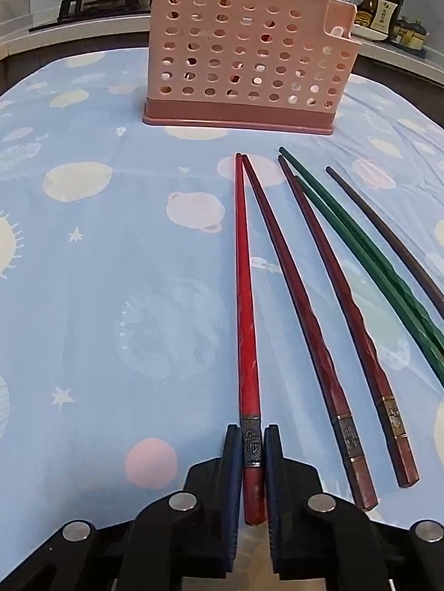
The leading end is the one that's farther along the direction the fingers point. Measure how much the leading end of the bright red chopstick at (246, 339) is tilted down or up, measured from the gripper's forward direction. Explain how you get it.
Ends: upper (238, 153); lower (256, 525)
Axis, lower to upper (right, down, forward): [0.00, -0.76, 0.65]
Fingers: [0.07, -0.13, 0.99]
Result: up by 43 degrees
